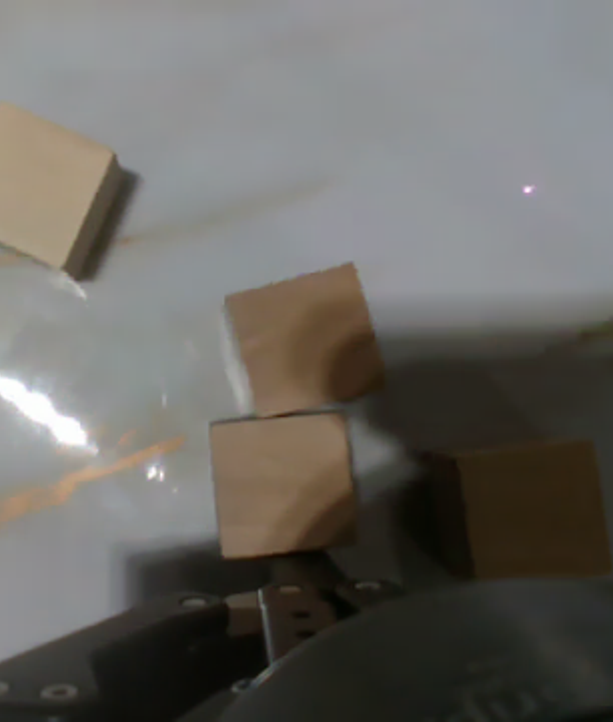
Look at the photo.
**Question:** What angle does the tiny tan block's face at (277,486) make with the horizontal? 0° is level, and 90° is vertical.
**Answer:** 9 degrees

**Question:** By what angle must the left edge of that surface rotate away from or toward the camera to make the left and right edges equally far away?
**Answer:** 0 degrees

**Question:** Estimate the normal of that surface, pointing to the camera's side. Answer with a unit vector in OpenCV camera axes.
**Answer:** x=0.03, y=-0.15, z=-0.99

